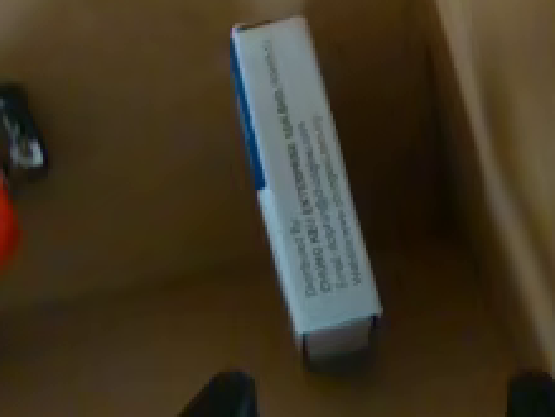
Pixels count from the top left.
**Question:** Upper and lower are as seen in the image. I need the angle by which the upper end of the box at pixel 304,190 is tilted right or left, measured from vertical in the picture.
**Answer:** 14° left

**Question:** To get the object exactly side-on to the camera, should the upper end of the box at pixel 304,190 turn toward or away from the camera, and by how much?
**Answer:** turn it 20° toward the camera

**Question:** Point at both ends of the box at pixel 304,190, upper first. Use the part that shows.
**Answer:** 262,23 and 348,360

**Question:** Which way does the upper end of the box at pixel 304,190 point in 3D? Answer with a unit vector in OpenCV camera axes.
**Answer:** x=-0.22, y=-0.92, z=0.32

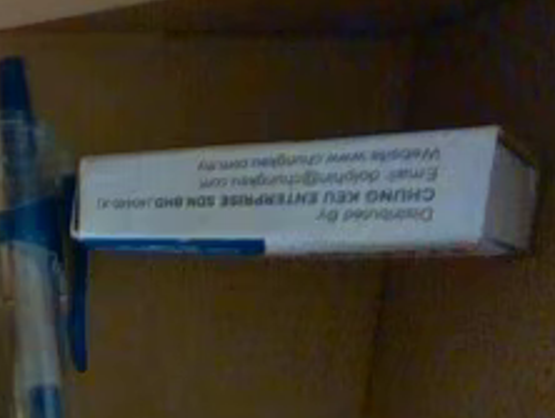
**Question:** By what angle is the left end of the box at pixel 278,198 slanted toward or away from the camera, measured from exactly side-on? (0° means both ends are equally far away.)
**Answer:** 11° away from the camera

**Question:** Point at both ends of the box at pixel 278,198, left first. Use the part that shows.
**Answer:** 75,203 and 537,192

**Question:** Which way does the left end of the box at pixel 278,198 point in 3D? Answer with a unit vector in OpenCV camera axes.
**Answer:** x=-0.98, y=-0.03, z=0.18

